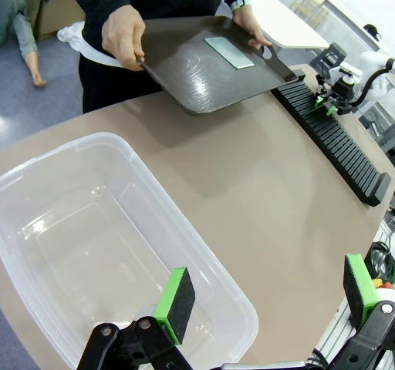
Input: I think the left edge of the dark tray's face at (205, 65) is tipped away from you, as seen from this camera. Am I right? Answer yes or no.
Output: no
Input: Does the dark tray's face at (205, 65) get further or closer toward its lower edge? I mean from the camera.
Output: closer
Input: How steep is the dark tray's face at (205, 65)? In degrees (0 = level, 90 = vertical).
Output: 1°
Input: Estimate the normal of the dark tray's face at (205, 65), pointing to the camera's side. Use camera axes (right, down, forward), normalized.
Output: (0.40, -0.47, -0.79)
